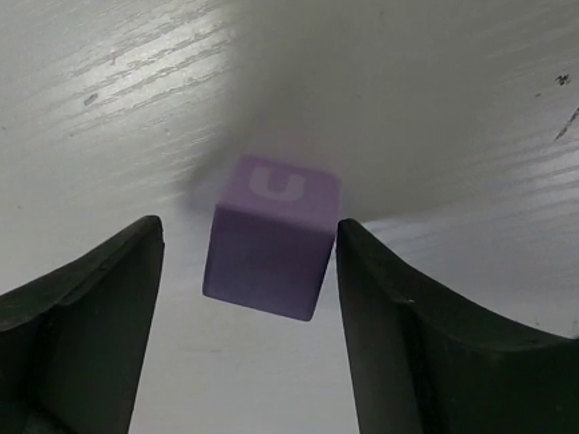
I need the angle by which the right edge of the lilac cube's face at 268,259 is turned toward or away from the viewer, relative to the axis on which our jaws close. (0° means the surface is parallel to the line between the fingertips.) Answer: 9 degrees toward the viewer
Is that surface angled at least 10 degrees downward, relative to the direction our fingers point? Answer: No
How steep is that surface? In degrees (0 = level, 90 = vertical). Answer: 2 degrees
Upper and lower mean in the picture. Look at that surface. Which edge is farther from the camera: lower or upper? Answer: The lower edge
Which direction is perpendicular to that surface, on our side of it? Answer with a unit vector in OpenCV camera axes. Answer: (-0.14, 0.47, -0.87)
